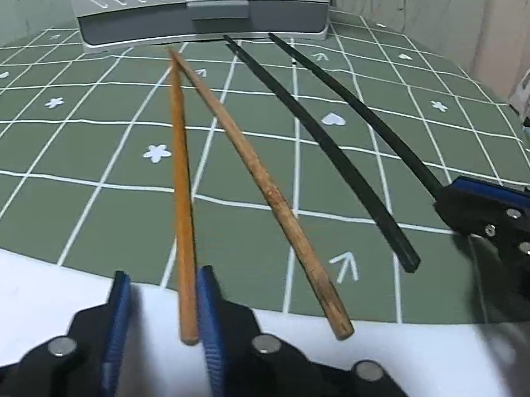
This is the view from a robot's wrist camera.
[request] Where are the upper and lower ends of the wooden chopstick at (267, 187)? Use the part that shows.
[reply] (171, 45) and (348, 337)
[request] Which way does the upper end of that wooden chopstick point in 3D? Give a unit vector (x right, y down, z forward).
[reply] (-0.41, -0.70, 0.59)
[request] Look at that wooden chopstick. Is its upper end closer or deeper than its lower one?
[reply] deeper
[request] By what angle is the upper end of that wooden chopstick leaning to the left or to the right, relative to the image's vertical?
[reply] left by 31°
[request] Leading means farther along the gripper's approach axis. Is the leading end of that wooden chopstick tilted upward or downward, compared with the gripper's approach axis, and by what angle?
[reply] up by 30°
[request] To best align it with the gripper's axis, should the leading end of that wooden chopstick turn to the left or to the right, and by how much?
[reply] turn it right by 14°
